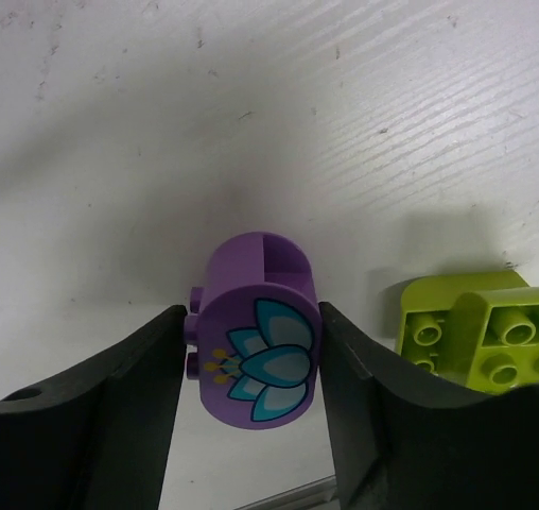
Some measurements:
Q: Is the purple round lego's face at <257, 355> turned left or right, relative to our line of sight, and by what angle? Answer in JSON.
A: {"direction": "none", "degrees": 0}
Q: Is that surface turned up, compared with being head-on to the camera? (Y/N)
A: N
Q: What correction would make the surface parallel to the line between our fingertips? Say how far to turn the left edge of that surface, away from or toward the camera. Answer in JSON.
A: {"turn": "away", "degrees": 1}
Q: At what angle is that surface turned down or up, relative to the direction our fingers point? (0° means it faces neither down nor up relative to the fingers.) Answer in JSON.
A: {"direction": "up", "degrees": 21}
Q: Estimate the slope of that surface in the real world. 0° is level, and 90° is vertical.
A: 3°
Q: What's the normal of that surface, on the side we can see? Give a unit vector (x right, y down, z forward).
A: x=0.02, y=0.47, z=-0.88
